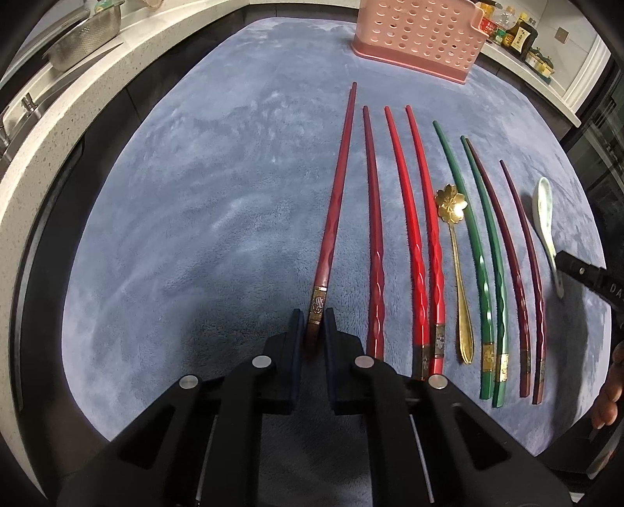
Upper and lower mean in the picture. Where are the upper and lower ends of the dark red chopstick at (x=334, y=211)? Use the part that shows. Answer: (x=354, y=82) and (x=310, y=341)
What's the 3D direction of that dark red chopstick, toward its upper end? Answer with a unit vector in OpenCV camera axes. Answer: [0.18, -0.92, 0.36]
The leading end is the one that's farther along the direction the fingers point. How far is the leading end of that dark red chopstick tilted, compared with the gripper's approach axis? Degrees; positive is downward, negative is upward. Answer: -54
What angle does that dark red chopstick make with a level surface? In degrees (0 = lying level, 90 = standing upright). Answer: 0°
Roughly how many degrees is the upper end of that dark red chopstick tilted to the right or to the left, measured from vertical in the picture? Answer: 10° right
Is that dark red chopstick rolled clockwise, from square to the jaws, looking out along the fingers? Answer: Yes
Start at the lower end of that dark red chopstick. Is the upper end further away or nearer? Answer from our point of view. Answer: Further away
